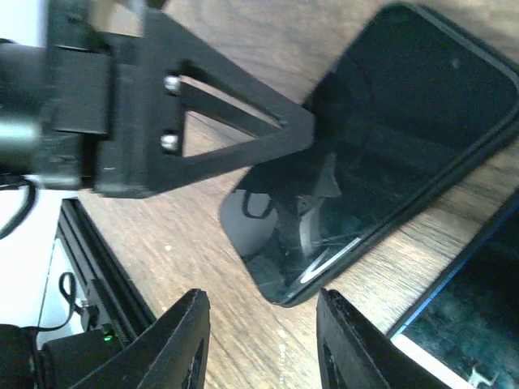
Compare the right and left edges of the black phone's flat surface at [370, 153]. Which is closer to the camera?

The right edge

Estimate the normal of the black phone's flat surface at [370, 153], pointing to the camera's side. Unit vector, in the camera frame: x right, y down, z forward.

[-0.68, -0.03, -0.73]

